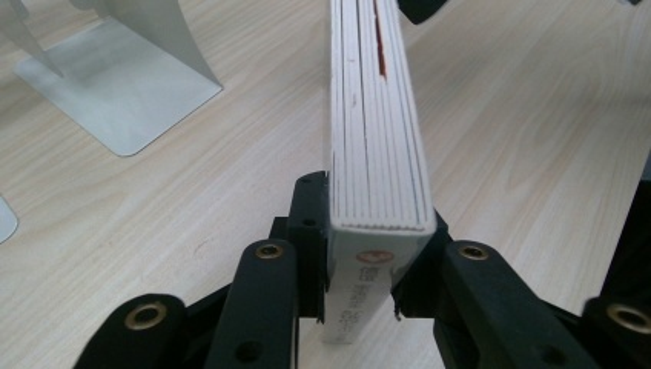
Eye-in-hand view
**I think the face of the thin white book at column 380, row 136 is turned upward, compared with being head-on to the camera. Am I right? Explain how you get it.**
Normal (right, down, forward): (0.06, -0.54, -0.84)
Result: yes

